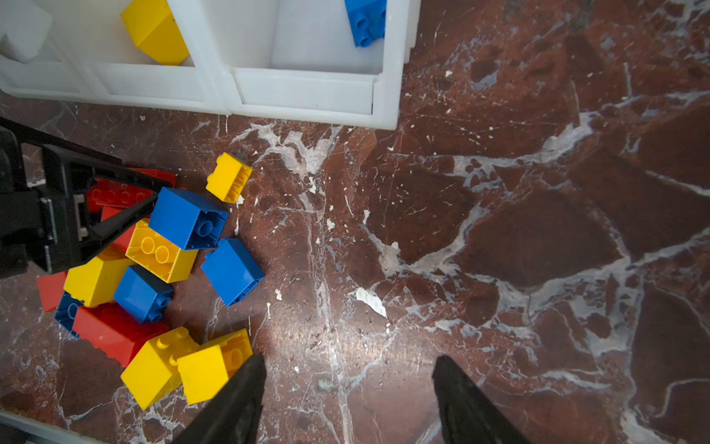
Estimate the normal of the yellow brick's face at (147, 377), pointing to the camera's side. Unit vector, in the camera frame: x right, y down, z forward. (-0.19, -0.03, -0.98)
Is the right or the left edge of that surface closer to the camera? the right edge
